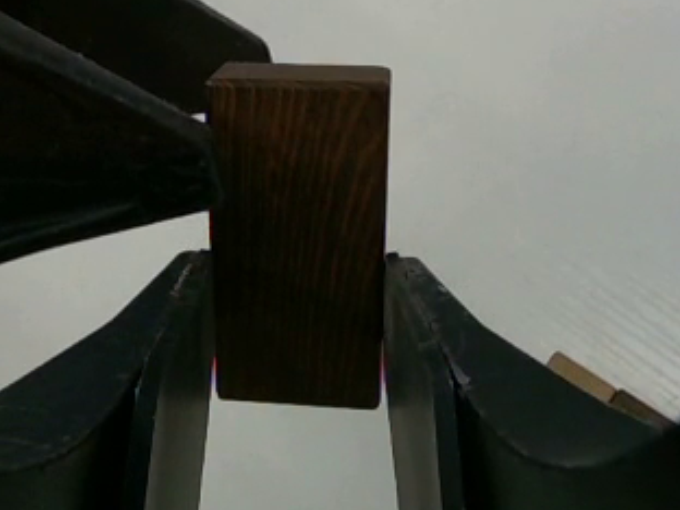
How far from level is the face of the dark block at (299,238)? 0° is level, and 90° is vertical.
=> 54 deg
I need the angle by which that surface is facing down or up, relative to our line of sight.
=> 22 deg down
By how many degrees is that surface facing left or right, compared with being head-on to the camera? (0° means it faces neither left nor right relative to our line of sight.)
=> 6 deg left
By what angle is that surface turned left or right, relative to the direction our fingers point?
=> 5 deg left
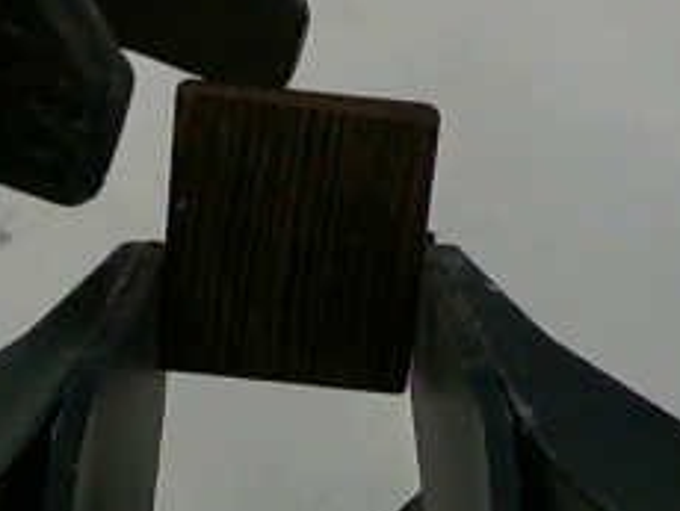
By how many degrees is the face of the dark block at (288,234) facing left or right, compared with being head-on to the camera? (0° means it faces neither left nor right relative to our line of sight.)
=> 3 deg left
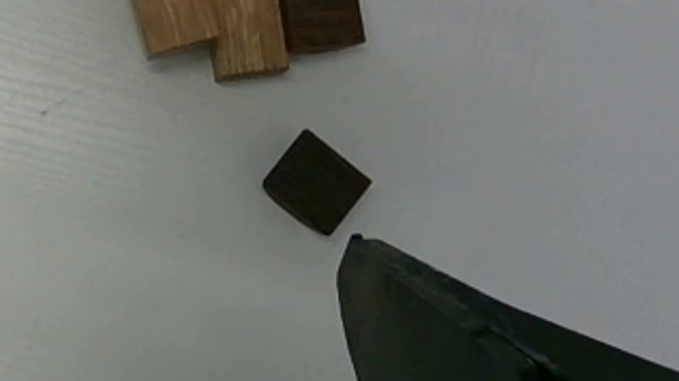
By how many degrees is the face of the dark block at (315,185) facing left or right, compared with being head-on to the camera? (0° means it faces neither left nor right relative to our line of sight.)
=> 15 deg right
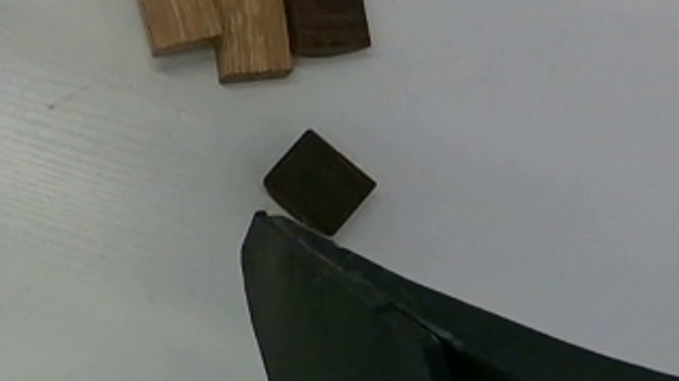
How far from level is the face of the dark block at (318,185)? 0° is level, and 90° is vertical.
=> 2 deg
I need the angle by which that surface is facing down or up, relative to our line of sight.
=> 5 deg up
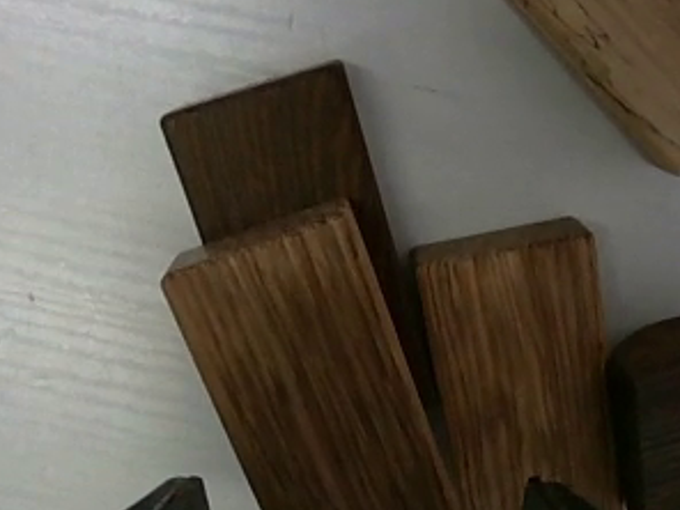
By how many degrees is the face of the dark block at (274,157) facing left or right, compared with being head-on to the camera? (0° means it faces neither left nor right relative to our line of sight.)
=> 6 deg left
